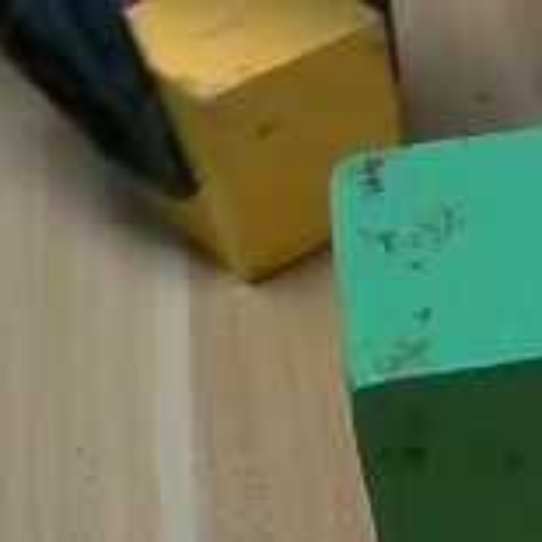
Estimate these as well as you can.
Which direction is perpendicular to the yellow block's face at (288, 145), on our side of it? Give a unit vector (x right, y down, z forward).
(0.50, 0.37, -0.78)
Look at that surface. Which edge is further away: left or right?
Right
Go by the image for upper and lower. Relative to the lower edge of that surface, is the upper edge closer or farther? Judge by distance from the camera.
Closer
